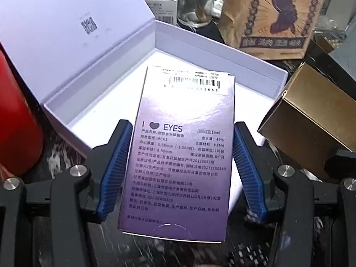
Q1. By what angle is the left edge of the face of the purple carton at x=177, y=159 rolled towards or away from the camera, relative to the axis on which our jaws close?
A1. 2° towards

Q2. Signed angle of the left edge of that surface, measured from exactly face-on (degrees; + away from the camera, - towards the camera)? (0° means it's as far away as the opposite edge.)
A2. -2

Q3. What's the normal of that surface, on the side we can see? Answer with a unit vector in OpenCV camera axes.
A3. [0.04, -0.25, -0.97]

